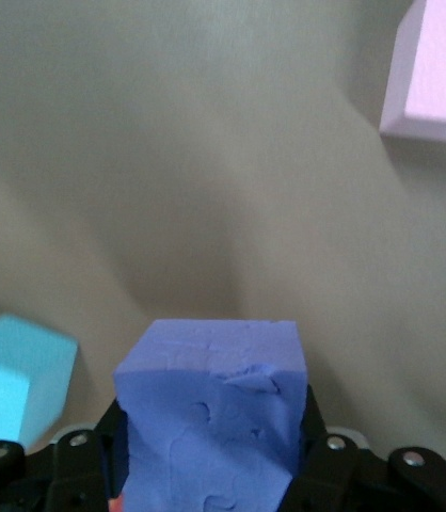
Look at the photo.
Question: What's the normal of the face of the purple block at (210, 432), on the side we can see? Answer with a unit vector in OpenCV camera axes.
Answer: (-0.14, 0.10, -0.99)

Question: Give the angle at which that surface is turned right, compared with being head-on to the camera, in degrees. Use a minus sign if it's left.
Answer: -11

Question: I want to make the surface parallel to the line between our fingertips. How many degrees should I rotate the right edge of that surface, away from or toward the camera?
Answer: turn it 5 degrees away from the camera

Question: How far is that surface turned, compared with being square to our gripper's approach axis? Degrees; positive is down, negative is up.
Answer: 1

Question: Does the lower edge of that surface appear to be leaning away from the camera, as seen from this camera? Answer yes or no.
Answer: yes

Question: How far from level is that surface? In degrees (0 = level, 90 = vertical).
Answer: 5 degrees

